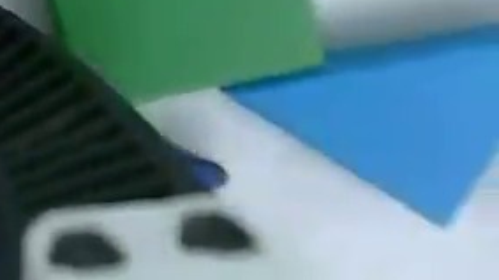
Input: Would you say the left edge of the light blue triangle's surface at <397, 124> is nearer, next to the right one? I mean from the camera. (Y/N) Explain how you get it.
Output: Normal (right, down, forward): x=0.28, y=0.41, z=-0.87
Result: Y
